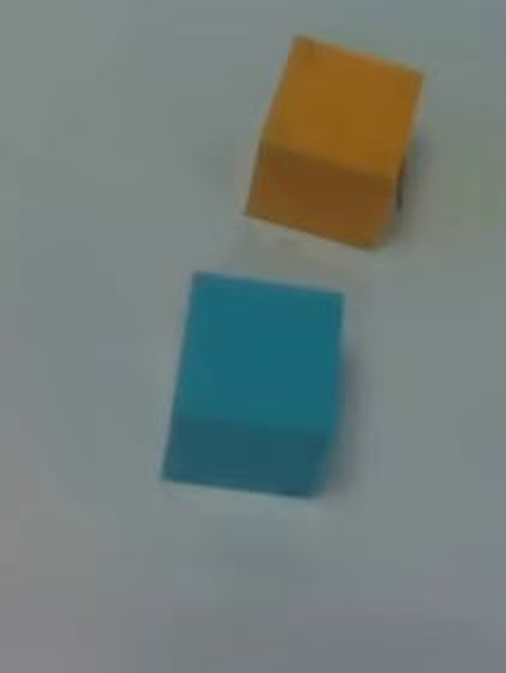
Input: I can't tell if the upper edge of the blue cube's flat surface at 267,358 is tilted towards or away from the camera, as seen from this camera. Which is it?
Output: Away from the camera
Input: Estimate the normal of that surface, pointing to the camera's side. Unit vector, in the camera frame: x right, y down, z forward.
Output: [0.12, -0.47, -0.87]
